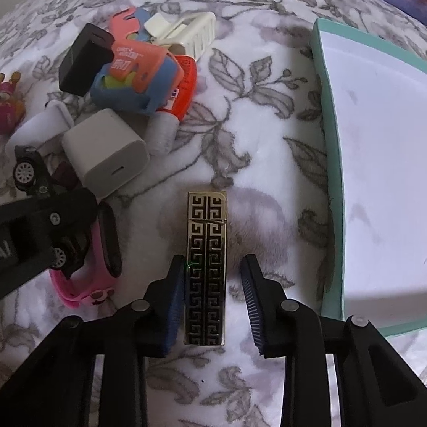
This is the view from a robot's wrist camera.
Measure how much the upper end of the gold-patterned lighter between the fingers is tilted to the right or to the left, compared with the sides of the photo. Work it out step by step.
Ends: upper column 205, row 192; lower column 207, row 345
Result: 1° to the left
